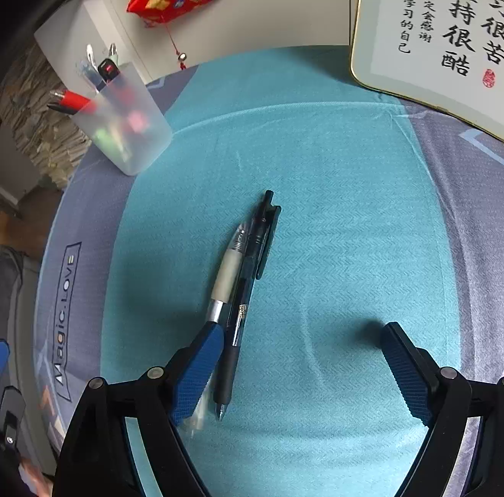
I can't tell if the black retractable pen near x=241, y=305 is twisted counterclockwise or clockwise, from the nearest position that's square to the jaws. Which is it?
Clockwise.
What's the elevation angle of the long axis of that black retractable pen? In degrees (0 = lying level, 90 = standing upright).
1°.
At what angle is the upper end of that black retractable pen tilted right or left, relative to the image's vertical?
Right by 14°.
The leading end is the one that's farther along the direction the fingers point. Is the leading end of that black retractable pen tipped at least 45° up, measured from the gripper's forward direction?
Yes.
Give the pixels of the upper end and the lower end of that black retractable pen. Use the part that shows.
x=273, y=191 and x=217, y=420
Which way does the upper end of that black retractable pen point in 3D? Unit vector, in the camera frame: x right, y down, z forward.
x=0.27, y=-0.92, z=0.30
